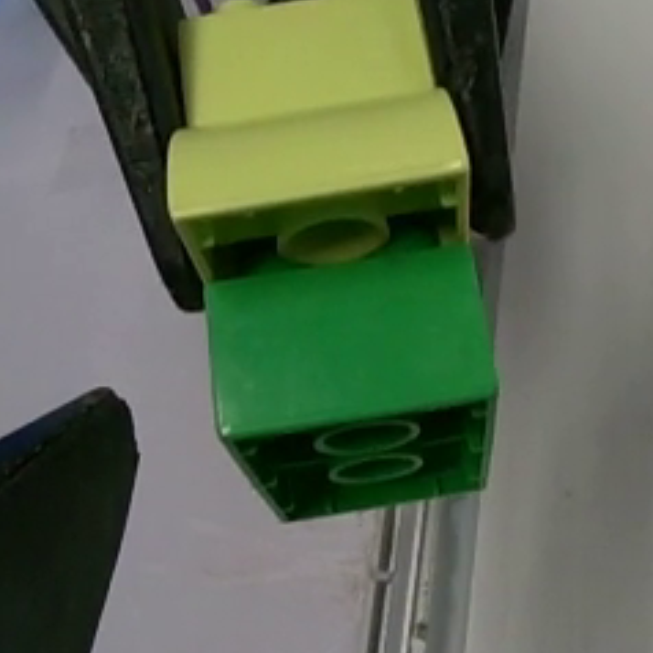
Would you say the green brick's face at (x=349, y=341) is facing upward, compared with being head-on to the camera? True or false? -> true
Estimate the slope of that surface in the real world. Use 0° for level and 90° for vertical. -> 29 degrees
